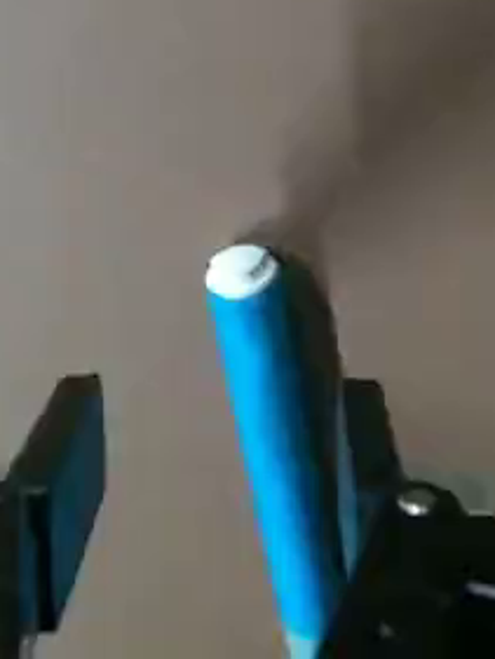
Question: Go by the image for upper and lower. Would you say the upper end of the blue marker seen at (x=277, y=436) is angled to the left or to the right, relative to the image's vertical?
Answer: left

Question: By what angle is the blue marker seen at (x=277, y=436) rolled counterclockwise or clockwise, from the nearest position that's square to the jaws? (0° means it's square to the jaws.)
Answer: 9° CCW

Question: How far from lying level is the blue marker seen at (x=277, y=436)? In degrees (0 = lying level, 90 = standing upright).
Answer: 0°

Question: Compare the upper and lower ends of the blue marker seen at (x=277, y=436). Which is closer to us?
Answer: upper

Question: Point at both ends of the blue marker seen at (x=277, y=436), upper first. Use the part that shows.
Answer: (x=239, y=245) and (x=319, y=655)

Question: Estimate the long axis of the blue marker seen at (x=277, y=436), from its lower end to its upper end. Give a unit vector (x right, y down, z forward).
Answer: (-0.17, -0.84, -0.52)

